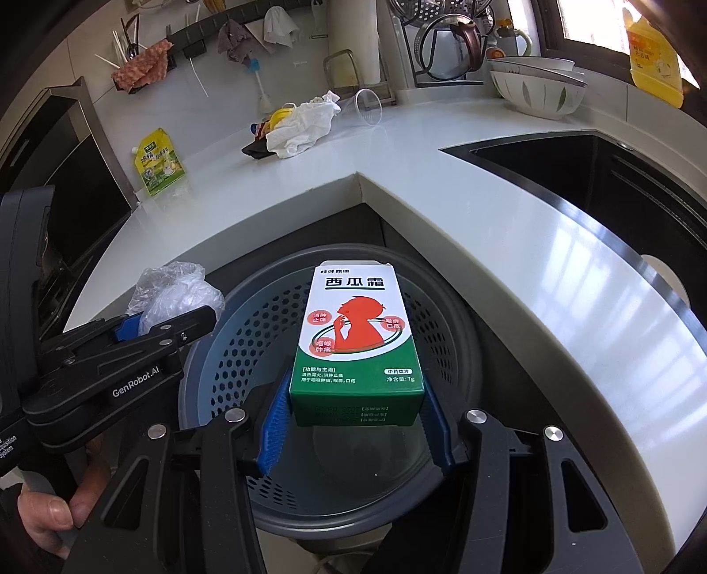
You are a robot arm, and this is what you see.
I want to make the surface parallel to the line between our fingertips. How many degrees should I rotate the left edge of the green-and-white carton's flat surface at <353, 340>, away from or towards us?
Turn it 1° towards us.
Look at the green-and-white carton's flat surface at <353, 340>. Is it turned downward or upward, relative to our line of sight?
Up.
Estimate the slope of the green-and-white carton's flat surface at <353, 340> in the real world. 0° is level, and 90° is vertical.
15°.
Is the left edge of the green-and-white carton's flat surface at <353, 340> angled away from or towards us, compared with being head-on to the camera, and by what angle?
1° away.
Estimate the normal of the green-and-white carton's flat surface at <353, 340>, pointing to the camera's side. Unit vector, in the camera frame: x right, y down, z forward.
[-0.02, -0.81, -0.59]
